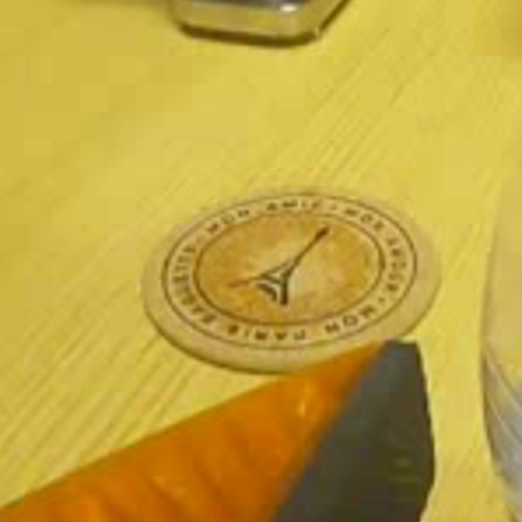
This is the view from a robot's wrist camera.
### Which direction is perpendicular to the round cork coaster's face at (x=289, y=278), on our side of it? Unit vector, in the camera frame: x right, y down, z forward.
(-0.18, -0.72, -0.67)

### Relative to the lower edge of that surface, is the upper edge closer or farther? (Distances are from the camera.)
Farther.

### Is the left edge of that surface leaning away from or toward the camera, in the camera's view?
Away.

